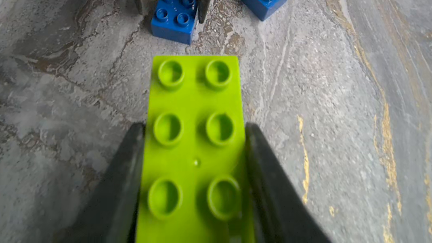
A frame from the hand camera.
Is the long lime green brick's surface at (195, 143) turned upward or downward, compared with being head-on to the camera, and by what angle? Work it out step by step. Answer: Normal (right, down, forward): [0.04, -0.23, -0.97]
Result: 10° up
